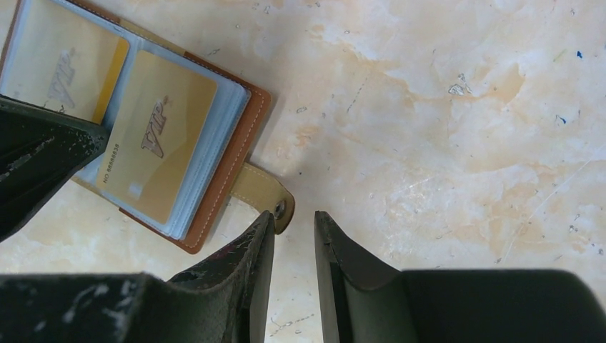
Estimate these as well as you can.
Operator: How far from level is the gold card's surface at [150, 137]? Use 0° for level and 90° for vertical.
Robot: 7°
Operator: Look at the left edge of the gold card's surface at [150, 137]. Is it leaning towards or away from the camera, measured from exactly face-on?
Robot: away
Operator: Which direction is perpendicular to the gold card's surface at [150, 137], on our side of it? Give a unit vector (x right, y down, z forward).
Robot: x=-0.20, y=0.06, z=-0.98
